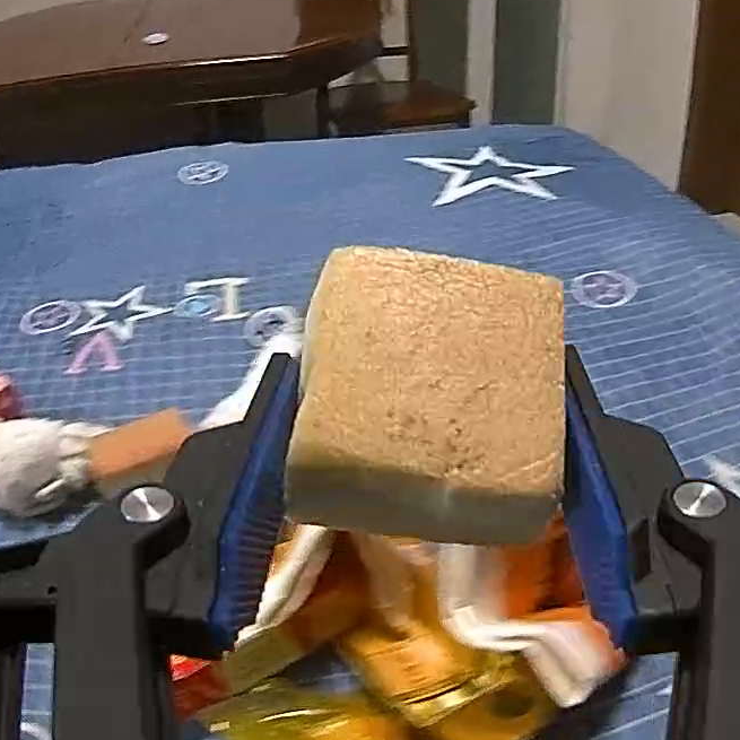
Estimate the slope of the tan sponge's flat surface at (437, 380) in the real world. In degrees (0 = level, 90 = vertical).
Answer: 31°.
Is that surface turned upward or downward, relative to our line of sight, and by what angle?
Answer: Up by 20°.
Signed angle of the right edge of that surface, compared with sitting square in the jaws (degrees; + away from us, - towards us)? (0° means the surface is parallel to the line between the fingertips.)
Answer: 1
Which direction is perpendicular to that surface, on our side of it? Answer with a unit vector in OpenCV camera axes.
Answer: [-0.04, -0.35, -0.94]
